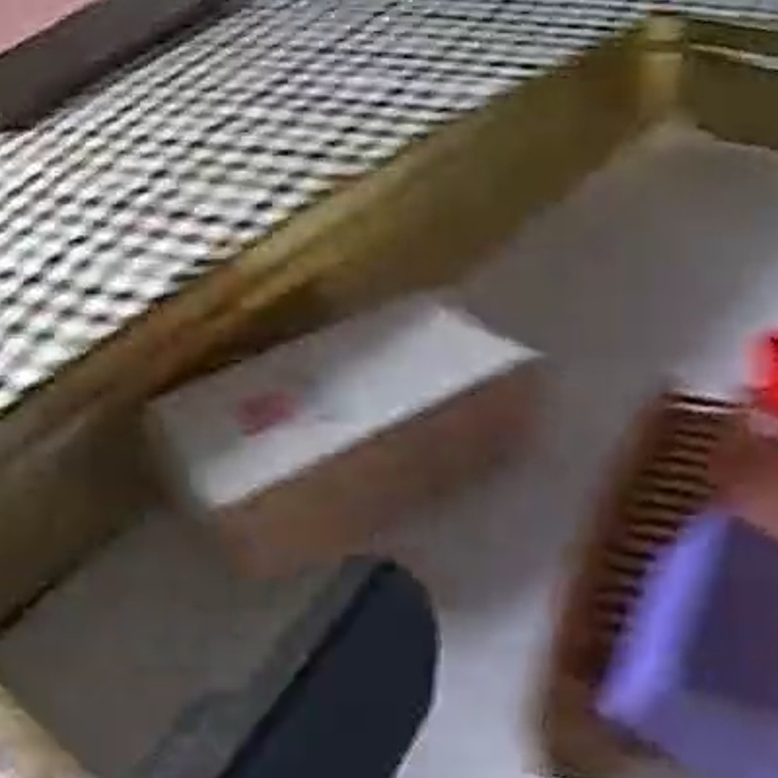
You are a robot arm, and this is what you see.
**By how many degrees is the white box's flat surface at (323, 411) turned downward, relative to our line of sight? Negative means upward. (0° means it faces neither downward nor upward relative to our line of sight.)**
-53

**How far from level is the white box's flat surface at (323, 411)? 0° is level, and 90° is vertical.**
3 deg

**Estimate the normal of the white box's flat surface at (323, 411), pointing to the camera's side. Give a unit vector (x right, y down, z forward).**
[-0.12, -0.80, -0.59]

